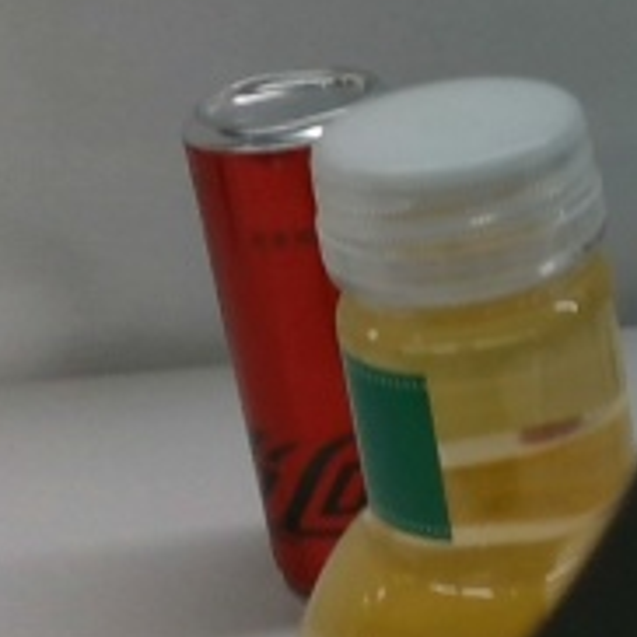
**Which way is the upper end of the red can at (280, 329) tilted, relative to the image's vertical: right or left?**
left

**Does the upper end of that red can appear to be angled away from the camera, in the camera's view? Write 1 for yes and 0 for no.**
0

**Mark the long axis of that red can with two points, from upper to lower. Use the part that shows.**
(227, 78) and (333, 586)

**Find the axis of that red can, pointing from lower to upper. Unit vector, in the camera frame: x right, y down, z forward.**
(-0.19, -0.88, -0.43)

